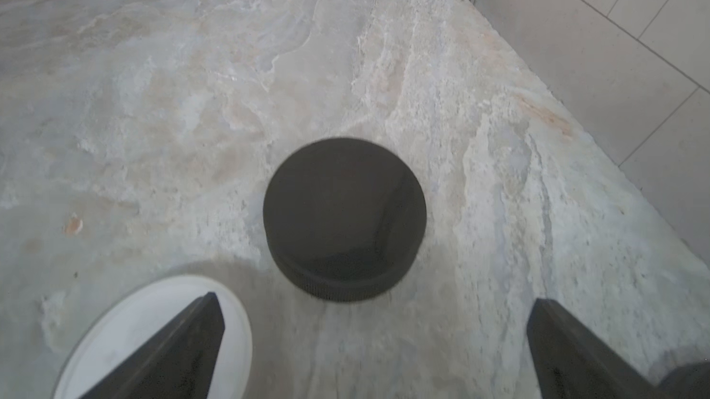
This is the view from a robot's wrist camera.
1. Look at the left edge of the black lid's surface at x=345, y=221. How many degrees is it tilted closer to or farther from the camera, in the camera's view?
4 degrees closer to the camera
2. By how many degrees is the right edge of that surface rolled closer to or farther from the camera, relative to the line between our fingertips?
7 degrees farther from the camera
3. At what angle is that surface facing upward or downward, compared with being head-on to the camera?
30 degrees upward
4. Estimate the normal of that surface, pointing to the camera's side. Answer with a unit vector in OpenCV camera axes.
(0.08, -0.55, -0.83)
